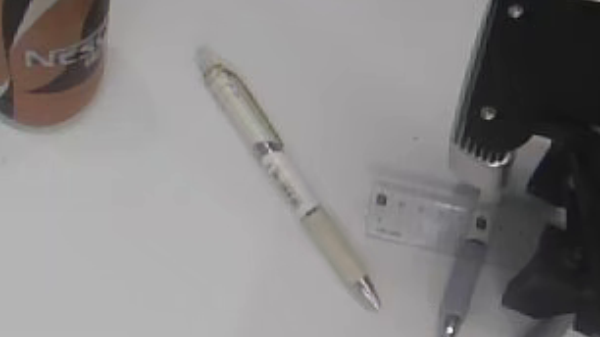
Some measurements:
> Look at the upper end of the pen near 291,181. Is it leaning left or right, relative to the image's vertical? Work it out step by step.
Ends: upper 201,48; lower 377,309
Result: Left
